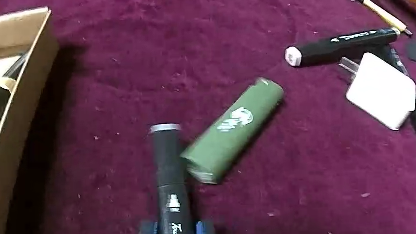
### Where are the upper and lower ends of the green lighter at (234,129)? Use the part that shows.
(277,83) and (191,174)

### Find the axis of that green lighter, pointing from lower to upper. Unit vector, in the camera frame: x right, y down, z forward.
(0.61, -0.57, 0.56)

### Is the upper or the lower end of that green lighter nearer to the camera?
Lower.

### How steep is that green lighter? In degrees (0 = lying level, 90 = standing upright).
1 degree.

